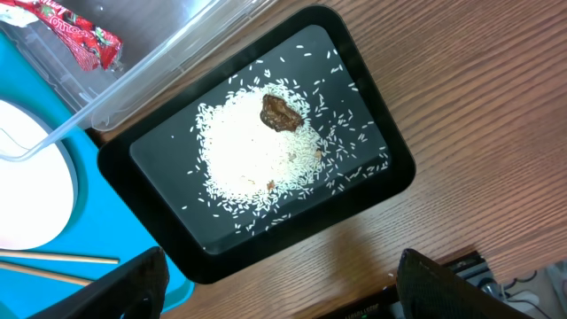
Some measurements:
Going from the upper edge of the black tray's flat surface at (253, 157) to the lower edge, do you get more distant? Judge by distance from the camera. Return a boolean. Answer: true
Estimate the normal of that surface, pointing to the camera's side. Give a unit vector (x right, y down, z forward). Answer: x=-0.06, y=0.31, z=-0.95
